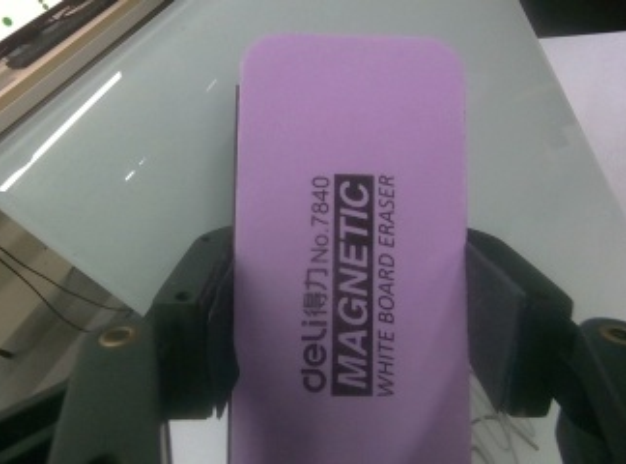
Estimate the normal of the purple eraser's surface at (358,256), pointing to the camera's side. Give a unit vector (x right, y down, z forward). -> x=0.08, y=-0.06, z=-0.99
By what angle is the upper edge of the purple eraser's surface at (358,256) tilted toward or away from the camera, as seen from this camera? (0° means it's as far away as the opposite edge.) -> 0°
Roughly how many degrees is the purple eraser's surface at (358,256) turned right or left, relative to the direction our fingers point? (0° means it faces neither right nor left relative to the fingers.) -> Right by 4°
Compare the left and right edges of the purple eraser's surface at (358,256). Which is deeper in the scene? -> The right edge
